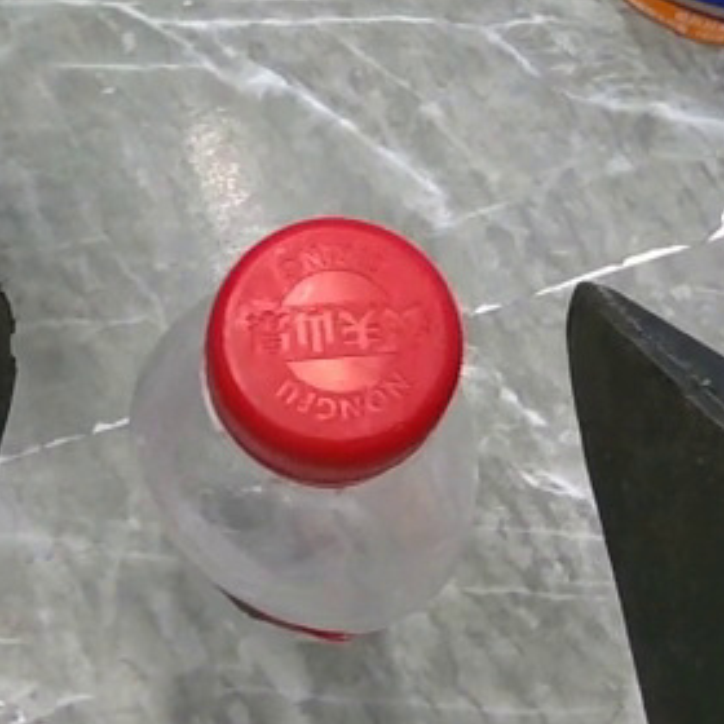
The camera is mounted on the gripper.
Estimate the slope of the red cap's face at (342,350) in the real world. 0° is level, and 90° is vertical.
1 deg

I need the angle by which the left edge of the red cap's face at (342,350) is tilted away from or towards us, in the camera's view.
4 deg towards us

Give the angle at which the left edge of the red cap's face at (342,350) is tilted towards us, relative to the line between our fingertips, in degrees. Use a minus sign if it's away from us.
3

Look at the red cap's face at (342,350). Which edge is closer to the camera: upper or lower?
the lower edge

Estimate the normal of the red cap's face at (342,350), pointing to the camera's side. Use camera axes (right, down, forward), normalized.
(0.08, -0.25, -0.96)

